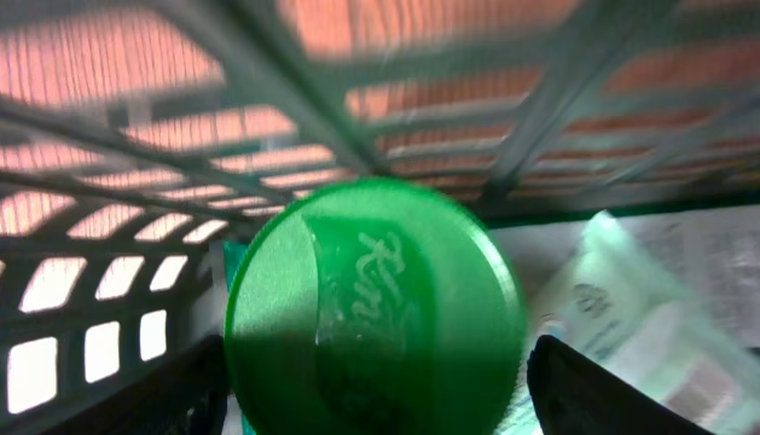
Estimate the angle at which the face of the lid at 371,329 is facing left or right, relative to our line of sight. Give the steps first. Normal (right, down, forward): [-0.11, -0.02, -0.99]
Result: 8 degrees left
